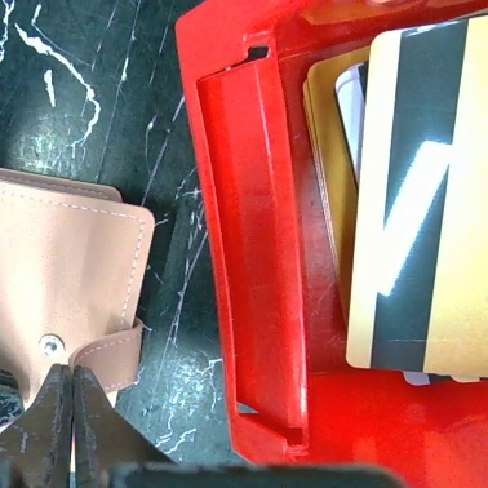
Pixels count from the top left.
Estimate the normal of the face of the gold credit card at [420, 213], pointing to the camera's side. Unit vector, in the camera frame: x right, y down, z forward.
[-0.11, 0.19, -0.97]
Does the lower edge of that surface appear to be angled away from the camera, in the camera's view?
Yes.
